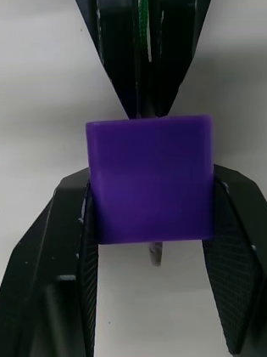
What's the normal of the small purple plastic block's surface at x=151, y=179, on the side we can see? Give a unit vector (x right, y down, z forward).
x=0.02, y=0.21, z=-0.98

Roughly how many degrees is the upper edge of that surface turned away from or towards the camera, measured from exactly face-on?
12 degrees towards the camera

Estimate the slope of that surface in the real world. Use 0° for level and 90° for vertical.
4 degrees

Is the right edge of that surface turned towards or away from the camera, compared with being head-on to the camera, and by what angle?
4 degrees away from the camera

